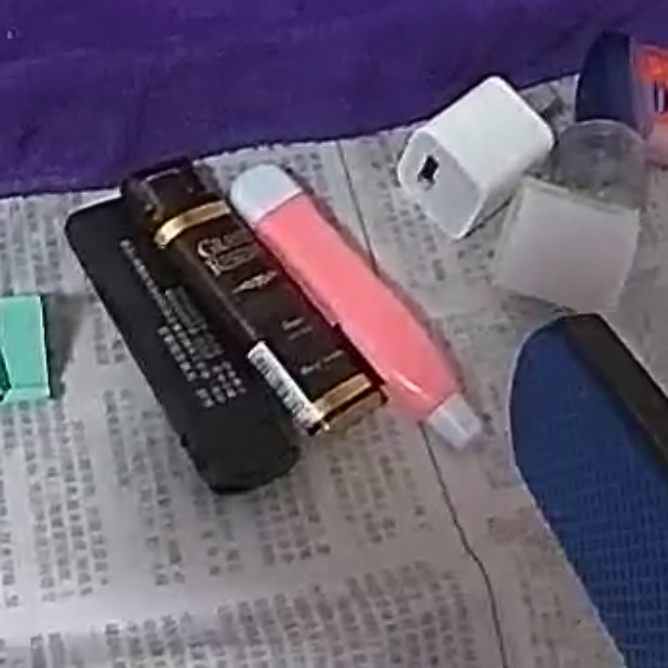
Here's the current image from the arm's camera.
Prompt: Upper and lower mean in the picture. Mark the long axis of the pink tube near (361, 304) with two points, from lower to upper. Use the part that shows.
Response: (475, 444) and (245, 164)

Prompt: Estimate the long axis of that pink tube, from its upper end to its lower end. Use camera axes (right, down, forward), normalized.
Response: [0.61, 0.76, -0.21]

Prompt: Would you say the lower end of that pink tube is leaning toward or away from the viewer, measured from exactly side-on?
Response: toward

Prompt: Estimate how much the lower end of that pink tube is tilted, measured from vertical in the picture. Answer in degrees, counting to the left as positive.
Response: -39

